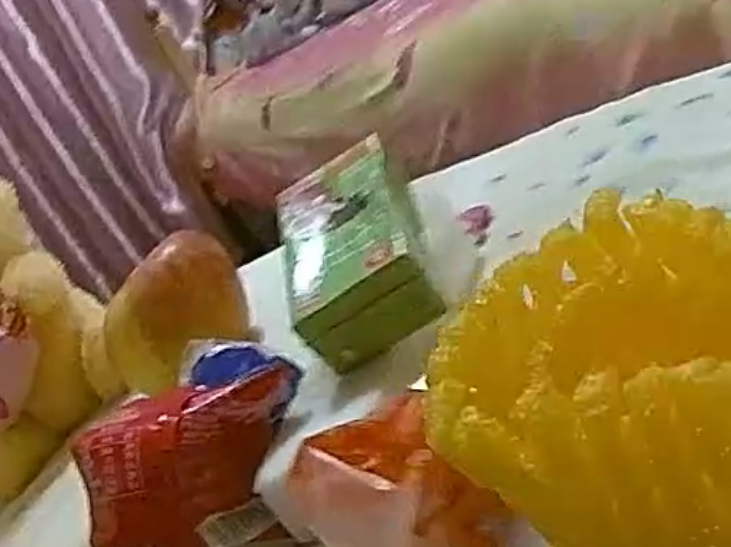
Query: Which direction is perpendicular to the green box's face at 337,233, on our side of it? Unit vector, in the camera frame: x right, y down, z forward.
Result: x=-0.51, y=-0.63, z=-0.58
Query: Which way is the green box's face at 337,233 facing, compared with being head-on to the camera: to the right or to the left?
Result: to the left
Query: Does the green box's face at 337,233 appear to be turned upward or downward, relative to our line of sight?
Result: upward
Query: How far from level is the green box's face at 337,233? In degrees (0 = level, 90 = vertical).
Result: 17 deg
